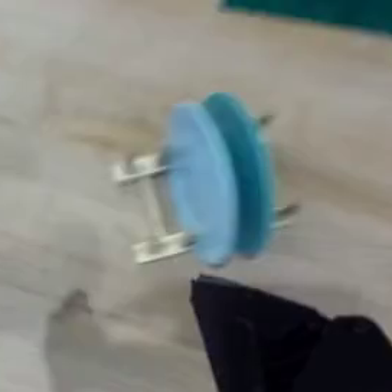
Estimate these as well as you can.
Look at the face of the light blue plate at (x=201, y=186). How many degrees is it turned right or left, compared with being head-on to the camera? left by 70 degrees
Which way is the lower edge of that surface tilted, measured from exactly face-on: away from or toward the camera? away
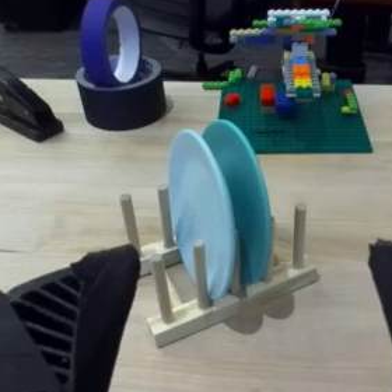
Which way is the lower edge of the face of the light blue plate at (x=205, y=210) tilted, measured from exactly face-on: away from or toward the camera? away
